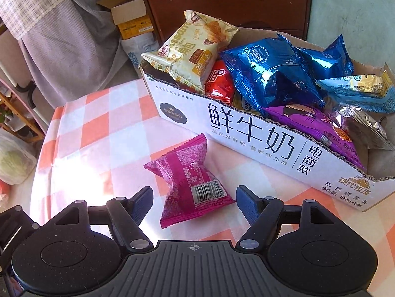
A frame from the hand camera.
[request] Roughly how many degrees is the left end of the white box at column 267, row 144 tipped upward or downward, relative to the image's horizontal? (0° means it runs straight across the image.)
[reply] Upward by 26 deg
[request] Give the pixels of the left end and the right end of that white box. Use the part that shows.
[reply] column 137, row 88 and column 386, row 210
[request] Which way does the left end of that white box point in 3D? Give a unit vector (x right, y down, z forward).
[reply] x=-0.82, y=-0.43, z=0.37
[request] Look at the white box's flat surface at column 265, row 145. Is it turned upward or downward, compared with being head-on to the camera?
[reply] Downward
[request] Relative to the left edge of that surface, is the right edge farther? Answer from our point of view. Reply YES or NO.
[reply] NO
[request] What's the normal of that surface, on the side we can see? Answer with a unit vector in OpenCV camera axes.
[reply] x=-0.56, y=0.75, z=-0.36
